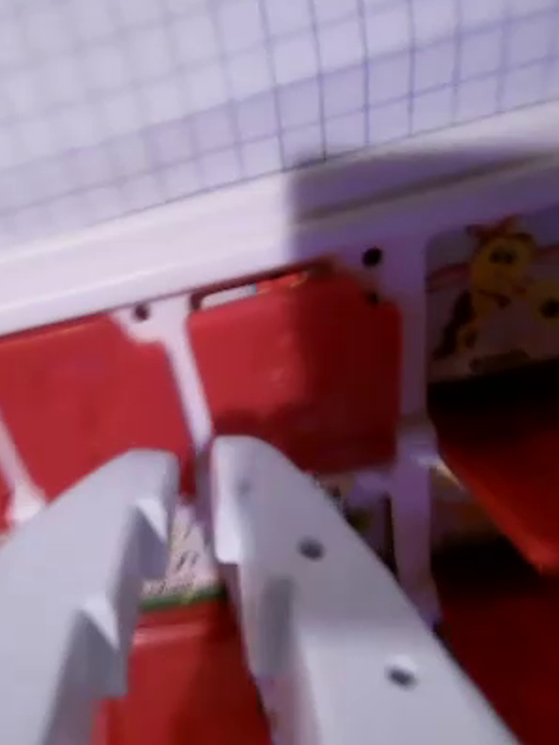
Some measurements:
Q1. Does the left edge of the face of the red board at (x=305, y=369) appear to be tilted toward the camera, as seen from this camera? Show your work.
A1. Normal (right, down, forward): [0.13, 0.58, -0.81]
Result: yes

